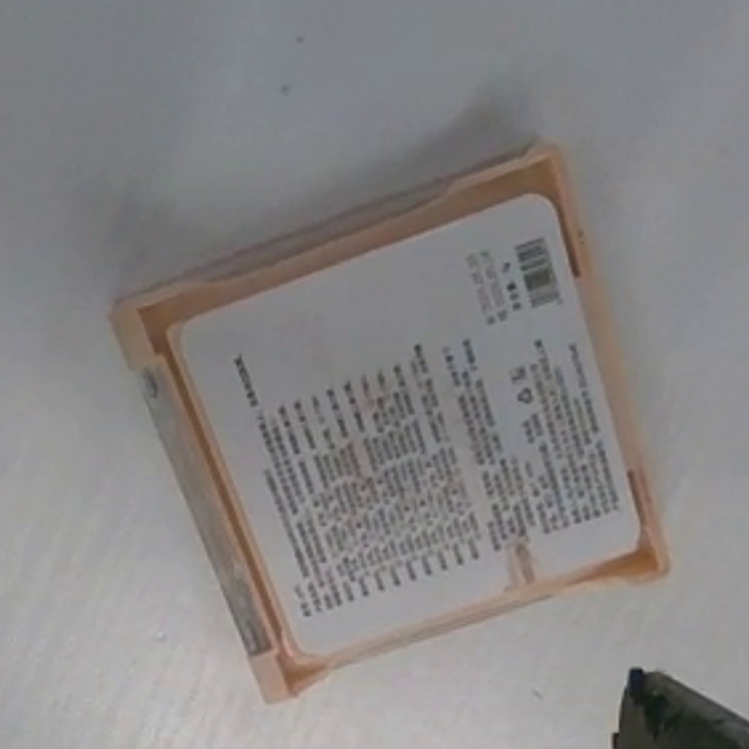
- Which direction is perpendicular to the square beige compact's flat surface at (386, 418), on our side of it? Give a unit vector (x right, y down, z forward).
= x=0.09, y=0.17, z=-0.98
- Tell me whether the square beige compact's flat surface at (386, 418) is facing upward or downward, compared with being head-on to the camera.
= down
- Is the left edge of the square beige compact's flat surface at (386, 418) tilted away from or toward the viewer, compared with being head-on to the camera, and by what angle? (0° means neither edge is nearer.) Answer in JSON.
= {"direction": "toward", "degrees": 6}
